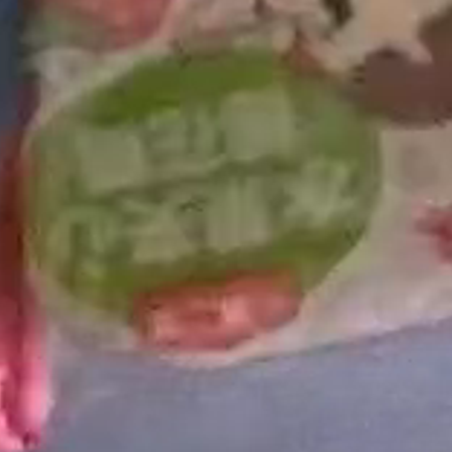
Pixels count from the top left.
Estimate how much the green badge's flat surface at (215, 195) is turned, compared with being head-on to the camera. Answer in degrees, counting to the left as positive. 6
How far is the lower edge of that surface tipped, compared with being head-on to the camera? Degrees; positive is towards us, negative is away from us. 8
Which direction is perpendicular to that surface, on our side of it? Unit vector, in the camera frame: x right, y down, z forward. (-0.10, -0.13, -0.99)
